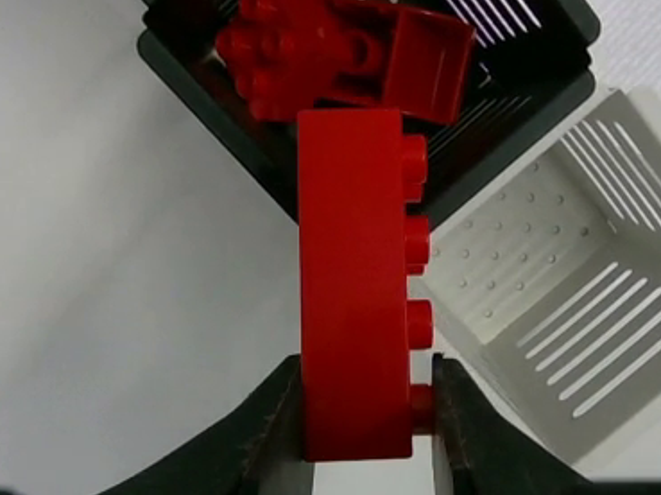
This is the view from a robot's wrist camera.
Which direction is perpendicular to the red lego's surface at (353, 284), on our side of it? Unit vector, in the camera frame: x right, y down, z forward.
x=-0.08, y=-0.08, z=-0.99
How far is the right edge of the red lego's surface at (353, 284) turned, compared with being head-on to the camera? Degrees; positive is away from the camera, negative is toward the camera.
-3
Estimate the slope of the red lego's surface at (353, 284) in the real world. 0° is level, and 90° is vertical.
16°
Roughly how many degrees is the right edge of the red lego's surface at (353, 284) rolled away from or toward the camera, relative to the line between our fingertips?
1° away
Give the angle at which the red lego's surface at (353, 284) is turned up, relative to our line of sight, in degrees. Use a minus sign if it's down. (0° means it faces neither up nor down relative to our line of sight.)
1
